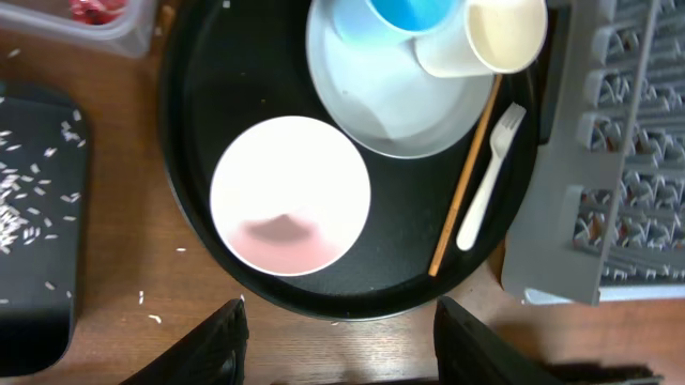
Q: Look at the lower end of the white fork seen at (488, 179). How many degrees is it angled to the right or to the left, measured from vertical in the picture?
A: 21 deg left
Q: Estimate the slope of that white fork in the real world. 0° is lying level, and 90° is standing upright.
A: 1 deg
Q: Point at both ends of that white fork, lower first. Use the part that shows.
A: (461, 249) and (517, 104)
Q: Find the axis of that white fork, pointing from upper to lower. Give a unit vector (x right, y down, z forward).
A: [-0.36, 0.93, 0.00]
